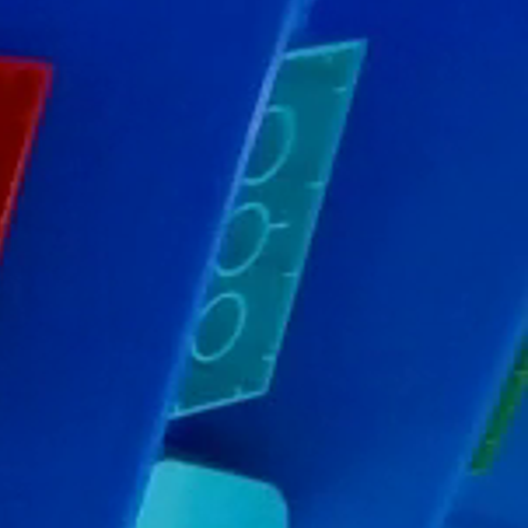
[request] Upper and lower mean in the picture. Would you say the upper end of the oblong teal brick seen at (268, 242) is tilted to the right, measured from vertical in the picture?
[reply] yes
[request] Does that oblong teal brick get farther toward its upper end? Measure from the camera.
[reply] no
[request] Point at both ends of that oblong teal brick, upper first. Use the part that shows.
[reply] (325, 41) and (216, 424)
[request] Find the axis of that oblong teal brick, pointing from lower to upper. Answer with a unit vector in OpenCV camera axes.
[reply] (0.18, -0.96, -0.21)
